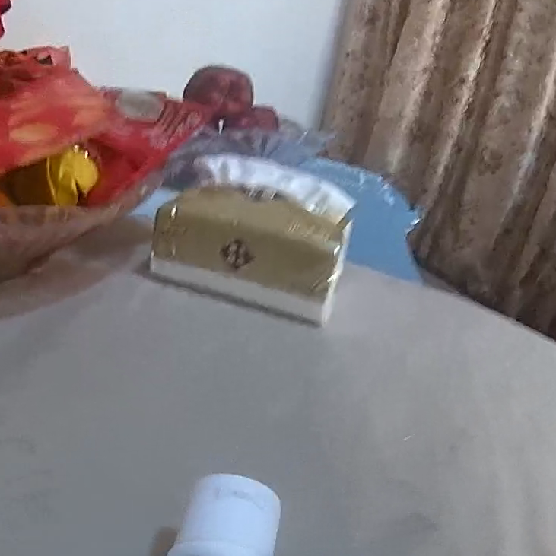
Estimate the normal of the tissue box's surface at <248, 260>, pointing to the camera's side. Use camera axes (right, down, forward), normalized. (-0.20, 0.22, -0.96)
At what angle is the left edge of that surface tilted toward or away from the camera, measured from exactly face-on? away from the camera by 15°
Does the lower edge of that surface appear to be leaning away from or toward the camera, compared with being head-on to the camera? away from the camera
